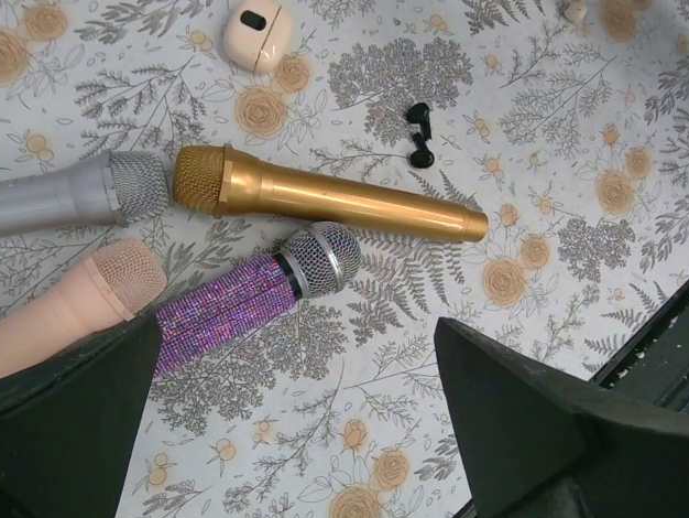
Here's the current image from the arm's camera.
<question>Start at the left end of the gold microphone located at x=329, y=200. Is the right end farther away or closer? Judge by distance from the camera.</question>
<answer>farther away</answer>
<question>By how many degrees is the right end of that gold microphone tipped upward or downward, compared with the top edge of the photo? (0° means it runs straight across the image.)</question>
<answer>downward by 10 deg</answer>
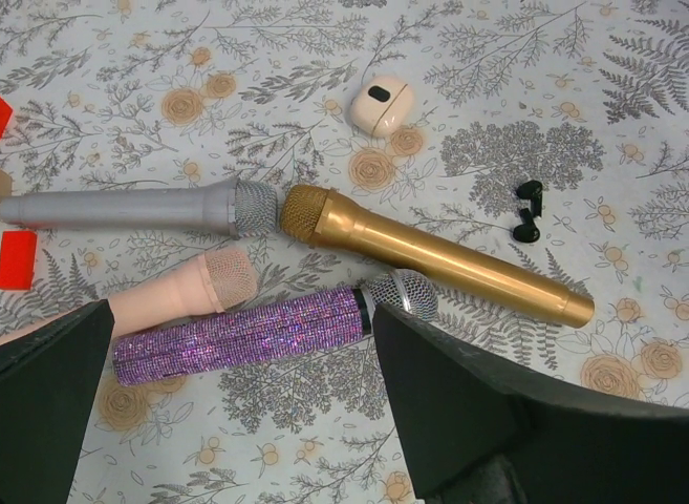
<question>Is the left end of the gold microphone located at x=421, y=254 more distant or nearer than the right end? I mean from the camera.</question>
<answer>nearer</answer>
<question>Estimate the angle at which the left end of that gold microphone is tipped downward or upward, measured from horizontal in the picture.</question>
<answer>upward by 21 deg</answer>
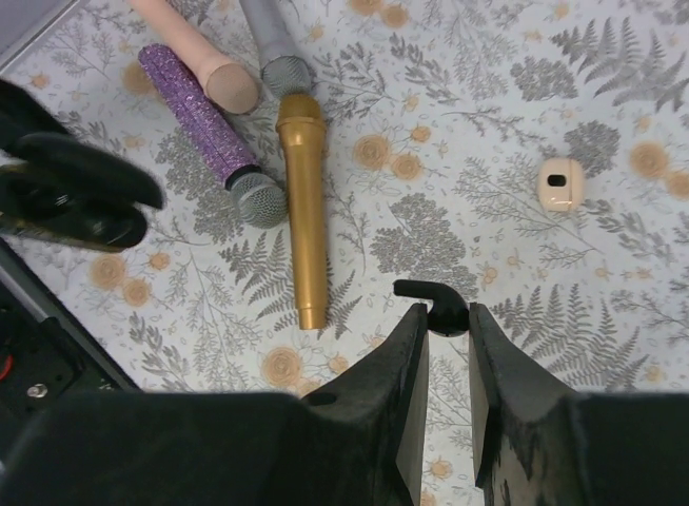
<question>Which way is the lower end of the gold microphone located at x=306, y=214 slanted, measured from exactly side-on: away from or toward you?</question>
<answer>toward me</answer>
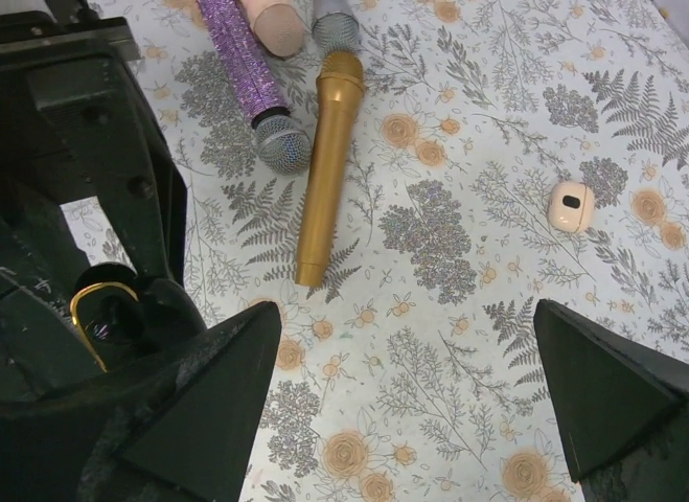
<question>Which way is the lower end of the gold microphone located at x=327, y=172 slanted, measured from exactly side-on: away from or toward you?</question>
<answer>toward me</answer>
